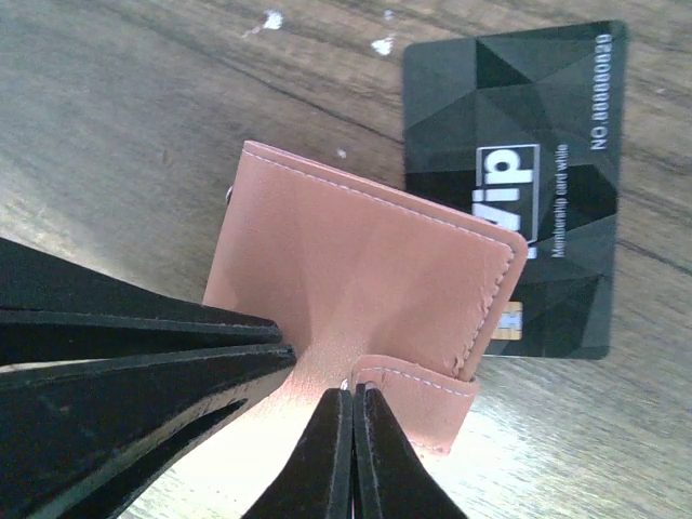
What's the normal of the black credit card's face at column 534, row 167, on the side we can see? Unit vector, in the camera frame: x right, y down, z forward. [-0.23, 0.16, -0.96]
